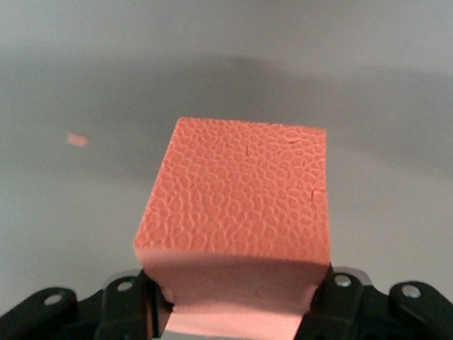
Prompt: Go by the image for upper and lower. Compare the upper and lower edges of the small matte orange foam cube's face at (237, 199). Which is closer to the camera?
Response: the lower edge

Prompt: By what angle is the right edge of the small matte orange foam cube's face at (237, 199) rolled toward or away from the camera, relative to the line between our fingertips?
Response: 2° away from the camera

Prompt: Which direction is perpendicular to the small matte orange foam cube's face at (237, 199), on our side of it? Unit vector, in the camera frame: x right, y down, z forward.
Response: x=-0.05, y=-0.65, z=-0.76

